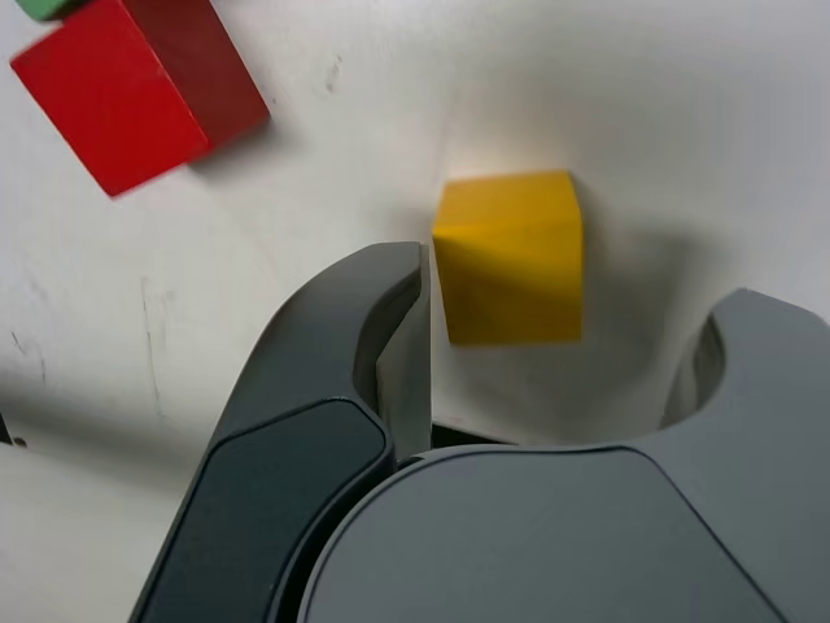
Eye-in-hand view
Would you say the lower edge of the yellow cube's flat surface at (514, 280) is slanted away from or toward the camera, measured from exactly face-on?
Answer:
away
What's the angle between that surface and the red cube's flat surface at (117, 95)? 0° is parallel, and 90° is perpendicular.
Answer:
6°
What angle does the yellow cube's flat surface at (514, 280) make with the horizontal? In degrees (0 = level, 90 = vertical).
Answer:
7°
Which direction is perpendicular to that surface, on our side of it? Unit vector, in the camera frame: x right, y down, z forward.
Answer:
(-0.12, 0.45, -0.89)
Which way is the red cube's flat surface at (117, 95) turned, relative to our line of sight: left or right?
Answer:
left
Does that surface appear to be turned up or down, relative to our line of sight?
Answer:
down
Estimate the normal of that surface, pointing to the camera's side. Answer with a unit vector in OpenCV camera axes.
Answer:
(-0.15, 0.53, -0.84)
